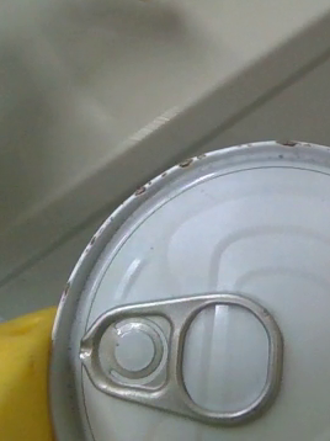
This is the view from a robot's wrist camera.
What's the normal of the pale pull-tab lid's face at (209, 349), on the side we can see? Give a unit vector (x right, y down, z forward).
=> [-0.16, -0.08, -0.98]
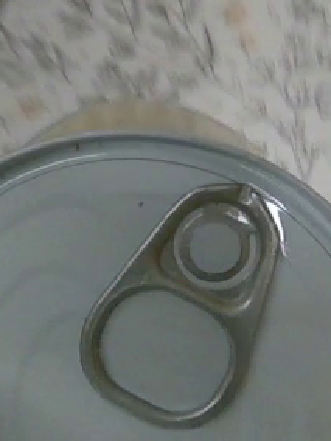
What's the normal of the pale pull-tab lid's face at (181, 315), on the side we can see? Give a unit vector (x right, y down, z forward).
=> [0.01, 0.14, -0.99]
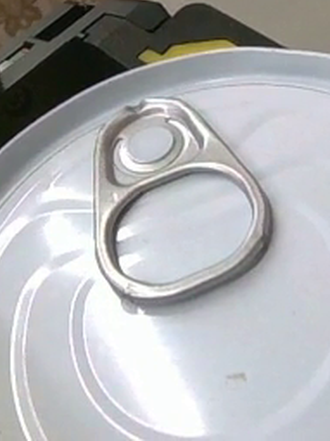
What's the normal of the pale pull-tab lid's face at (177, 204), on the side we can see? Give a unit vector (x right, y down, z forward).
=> [-0.33, -0.47, -0.82]
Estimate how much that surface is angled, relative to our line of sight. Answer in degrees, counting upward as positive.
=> 31
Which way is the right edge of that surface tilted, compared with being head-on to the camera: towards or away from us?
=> towards us
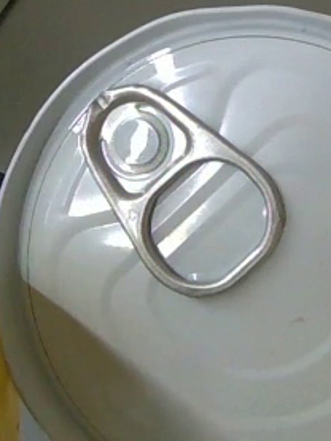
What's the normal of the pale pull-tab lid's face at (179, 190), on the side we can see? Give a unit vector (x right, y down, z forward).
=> [-0.32, -0.01, -0.95]
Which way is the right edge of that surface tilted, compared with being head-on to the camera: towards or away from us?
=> towards us
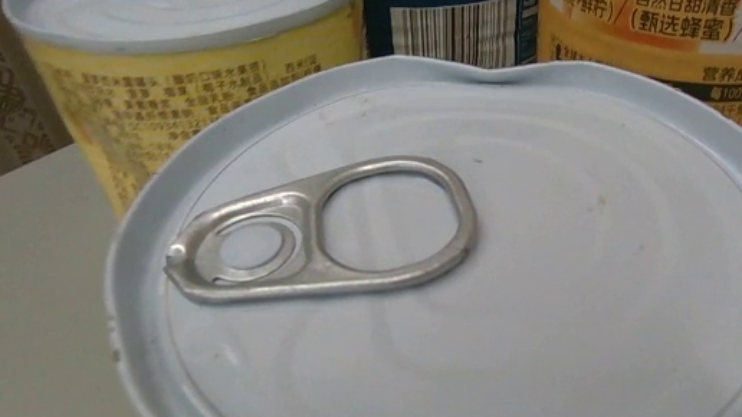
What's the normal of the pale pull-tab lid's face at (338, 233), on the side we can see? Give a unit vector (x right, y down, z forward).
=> [-0.13, -0.78, -0.62]
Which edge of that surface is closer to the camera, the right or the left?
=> the right edge
